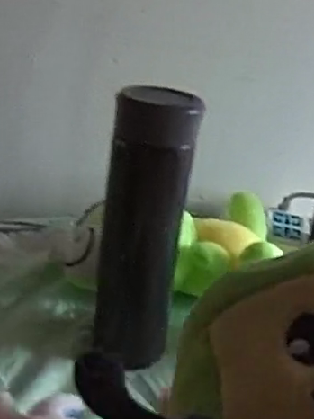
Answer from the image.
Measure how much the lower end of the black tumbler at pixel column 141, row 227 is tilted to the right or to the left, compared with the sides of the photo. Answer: 8 deg to the left
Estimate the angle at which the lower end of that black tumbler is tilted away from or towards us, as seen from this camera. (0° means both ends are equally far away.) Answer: 26 deg away from us
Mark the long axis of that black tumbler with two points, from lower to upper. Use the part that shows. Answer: column 125, row 369 and column 163, row 88
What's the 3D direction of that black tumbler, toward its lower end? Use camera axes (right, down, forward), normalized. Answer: (-0.13, 0.91, 0.39)
